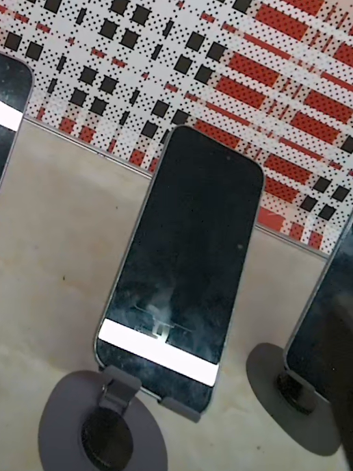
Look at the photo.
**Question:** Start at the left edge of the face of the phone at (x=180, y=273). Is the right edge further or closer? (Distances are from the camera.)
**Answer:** further

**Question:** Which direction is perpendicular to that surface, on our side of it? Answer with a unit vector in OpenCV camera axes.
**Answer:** [0.33, -0.15, -0.93]

